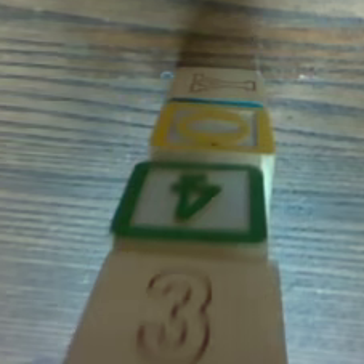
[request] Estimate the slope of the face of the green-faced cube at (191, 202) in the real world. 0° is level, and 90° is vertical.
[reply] 87 degrees
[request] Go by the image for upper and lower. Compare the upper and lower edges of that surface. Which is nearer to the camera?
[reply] lower
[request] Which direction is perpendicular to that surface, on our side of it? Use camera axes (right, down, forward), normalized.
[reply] (-0.03, -0.84, -0.54)
